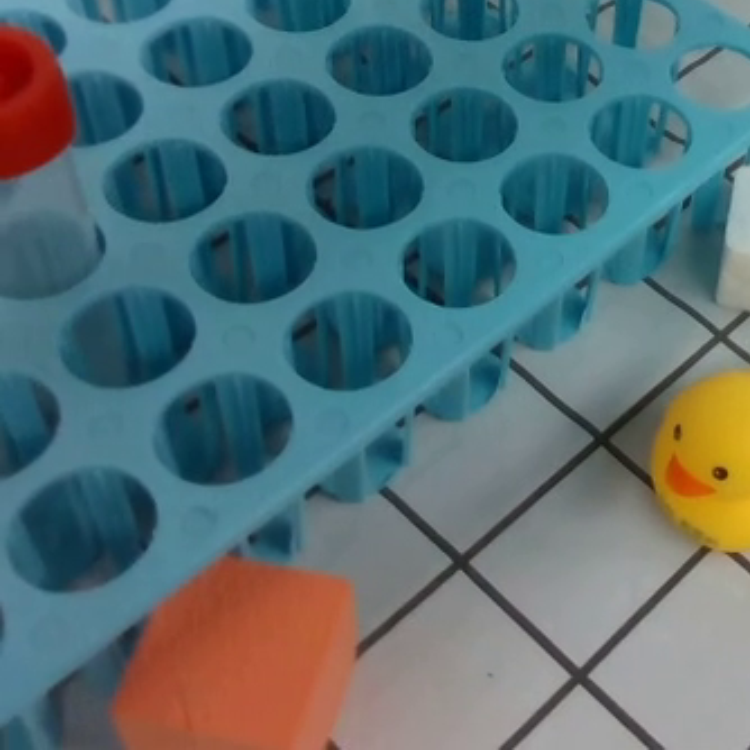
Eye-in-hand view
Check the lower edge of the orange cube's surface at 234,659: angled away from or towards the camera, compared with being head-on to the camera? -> towards
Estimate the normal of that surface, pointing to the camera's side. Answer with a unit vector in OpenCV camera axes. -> (-0.04, -0.58, -0.81)
